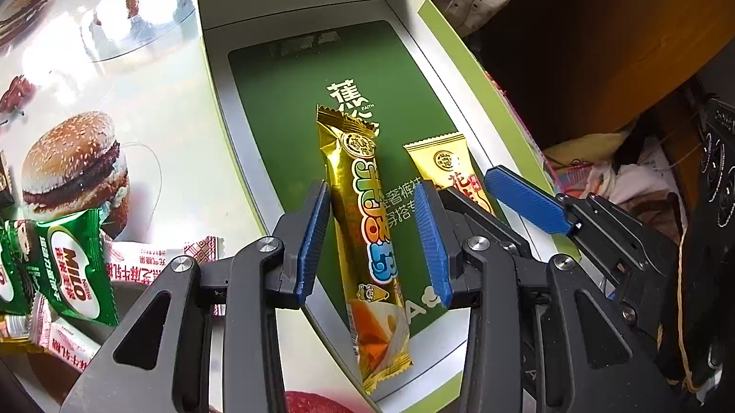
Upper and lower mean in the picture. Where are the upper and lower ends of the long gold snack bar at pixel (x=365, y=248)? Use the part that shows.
(x=344, y=102) and (x=390, y=389)
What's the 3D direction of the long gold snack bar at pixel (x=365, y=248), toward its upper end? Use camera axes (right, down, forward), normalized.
(-0.15, -0.98, 0.14)
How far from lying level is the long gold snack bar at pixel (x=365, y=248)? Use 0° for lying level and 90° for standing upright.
0 deg.
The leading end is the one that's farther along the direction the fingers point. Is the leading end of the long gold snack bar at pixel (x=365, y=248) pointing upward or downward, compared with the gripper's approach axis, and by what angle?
49 deg upward.
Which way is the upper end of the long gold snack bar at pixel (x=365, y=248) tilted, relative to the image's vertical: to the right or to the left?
To the left.
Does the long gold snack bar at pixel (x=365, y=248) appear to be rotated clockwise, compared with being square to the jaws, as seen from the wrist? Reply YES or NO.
NO
